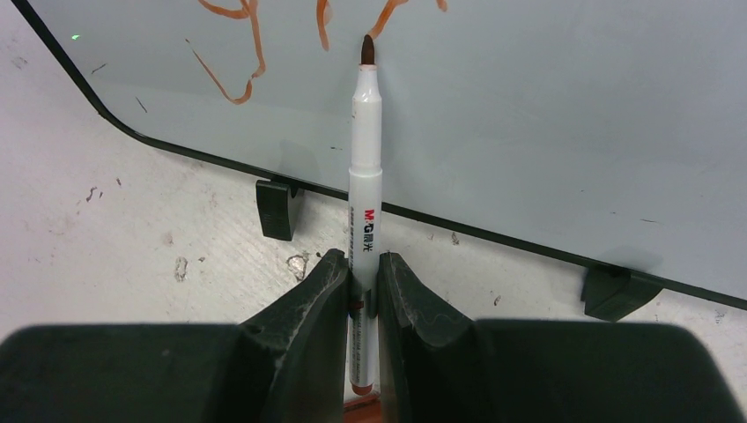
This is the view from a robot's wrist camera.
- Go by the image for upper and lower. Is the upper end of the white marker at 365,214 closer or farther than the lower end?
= Closer.
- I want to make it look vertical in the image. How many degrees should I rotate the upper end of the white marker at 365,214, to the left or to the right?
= Turn it to the left by 1°.
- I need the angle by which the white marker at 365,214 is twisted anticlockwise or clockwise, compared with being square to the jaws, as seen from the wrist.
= Clockwise by 1°.
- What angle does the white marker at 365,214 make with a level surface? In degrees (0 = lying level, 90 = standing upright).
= 27°.
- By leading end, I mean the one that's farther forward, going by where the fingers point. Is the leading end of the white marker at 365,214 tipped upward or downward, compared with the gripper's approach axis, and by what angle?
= Upward by 64°.
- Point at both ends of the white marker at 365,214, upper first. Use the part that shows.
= 368,35 and 362,394
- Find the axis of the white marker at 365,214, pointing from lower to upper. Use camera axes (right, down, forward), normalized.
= x=0.02, y=-0.91, z=-0.41
